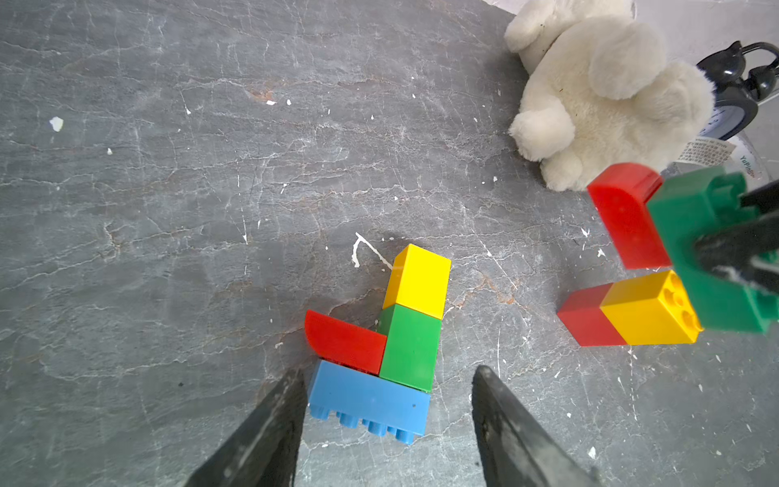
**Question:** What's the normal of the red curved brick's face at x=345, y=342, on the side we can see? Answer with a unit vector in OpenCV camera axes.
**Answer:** x=0.30, y=-0.31, z=-0.90

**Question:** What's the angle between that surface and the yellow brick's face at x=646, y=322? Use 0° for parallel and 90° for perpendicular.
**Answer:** 89°

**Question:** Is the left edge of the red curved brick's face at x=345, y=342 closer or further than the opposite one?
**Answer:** closer

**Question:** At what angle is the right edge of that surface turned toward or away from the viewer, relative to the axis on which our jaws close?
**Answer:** 17° away

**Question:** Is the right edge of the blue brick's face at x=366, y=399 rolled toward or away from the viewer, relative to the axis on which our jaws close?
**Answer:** away

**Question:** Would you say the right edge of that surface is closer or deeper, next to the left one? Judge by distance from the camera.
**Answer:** deeper

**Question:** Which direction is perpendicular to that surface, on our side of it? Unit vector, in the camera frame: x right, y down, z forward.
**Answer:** x=0.29, y=-0.30, z=-0.91

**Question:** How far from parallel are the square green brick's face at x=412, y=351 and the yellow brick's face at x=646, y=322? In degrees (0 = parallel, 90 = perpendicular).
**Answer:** 90°

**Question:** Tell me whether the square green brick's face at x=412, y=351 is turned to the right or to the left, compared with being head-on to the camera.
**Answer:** right

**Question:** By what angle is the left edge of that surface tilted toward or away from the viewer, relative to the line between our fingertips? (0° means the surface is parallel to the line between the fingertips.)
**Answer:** 17° toward

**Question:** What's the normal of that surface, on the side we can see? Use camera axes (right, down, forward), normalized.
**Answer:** x=0.29, y=-0.32, z=-0.90

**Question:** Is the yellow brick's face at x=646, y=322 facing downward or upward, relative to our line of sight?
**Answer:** down

